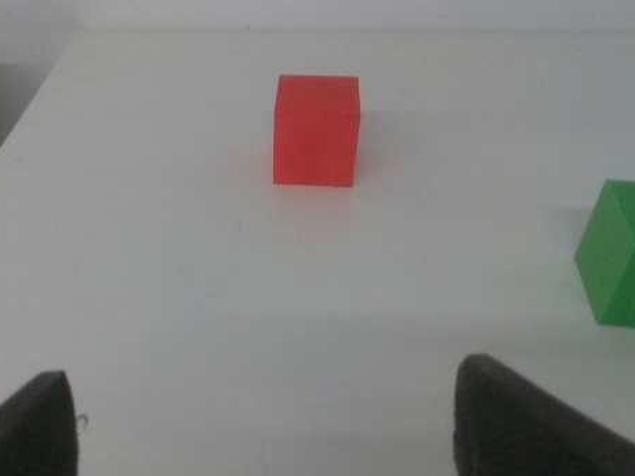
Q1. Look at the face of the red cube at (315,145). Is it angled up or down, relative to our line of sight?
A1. down

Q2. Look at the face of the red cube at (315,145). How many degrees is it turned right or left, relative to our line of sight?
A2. left by 1°

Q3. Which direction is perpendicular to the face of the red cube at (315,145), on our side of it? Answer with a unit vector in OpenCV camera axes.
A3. [-0.02, 0.67, -0.74]

